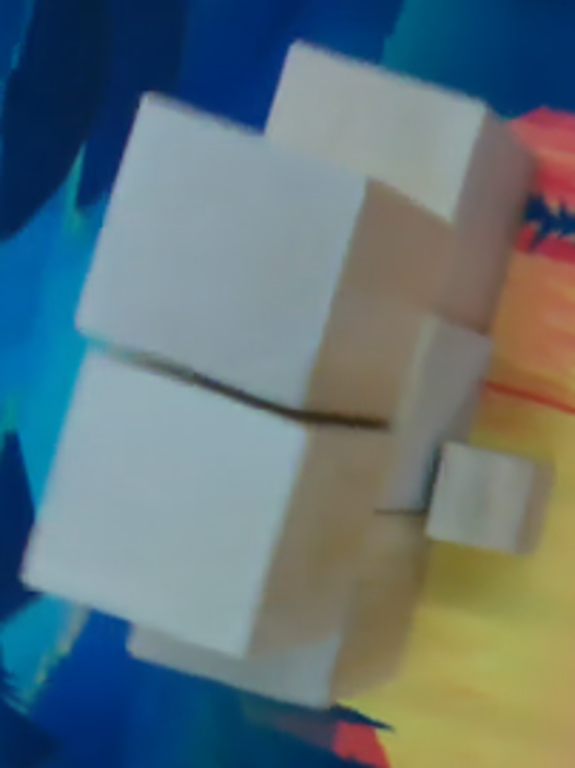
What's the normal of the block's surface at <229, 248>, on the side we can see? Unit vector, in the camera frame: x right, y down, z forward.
x=-0.41, y=-0.07, z=-0.91
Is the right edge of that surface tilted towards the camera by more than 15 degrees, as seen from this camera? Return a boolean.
true
